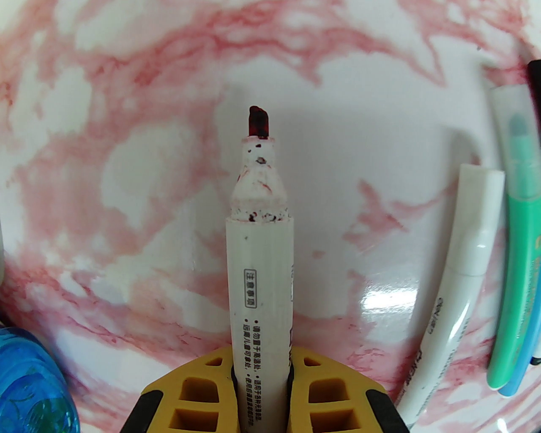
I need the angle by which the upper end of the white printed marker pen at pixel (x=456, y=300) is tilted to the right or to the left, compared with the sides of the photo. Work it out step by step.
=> Ends: upper (x=483, y=167); lower (x=397, y=423)
Result: to the right by 19°
